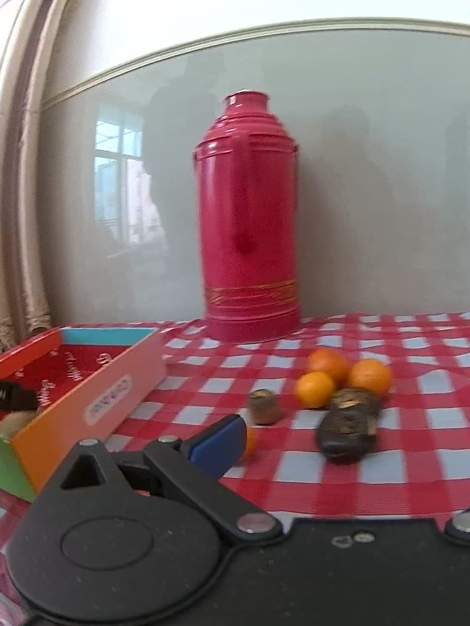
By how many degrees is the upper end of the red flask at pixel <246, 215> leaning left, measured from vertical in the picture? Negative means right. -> 1
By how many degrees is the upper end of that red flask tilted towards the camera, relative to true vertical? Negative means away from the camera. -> 1
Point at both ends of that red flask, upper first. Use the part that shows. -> <248, 90> and <253, 341>
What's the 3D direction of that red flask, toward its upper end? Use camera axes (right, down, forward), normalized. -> [-0.09, -0.96, -0.25]
